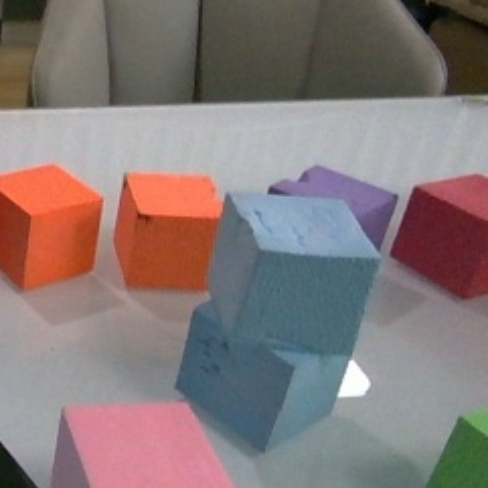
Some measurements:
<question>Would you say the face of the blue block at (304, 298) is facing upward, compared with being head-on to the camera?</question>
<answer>No.</answer>
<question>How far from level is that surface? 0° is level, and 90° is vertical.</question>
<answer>89°.</answer>
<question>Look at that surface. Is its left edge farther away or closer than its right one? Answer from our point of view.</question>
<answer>Closer.</answer>
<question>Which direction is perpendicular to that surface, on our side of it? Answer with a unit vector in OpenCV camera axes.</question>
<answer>[0.19, 0.52, -0.83]</answer>
